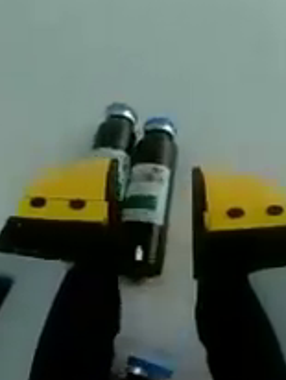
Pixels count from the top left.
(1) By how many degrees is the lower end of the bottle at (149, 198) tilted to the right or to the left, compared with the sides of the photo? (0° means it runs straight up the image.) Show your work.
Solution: Ends: lower (139, 278); upper (159, 116)
Result: 7 deg left
